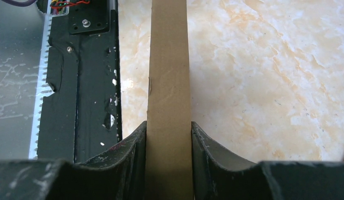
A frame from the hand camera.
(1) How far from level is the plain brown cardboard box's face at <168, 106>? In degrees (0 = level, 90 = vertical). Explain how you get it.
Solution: Normal (right, down, forward): (0.08, -0.29, -0.95)
Up: (-0.06, -0.32, -0.95)
Result: 8°.
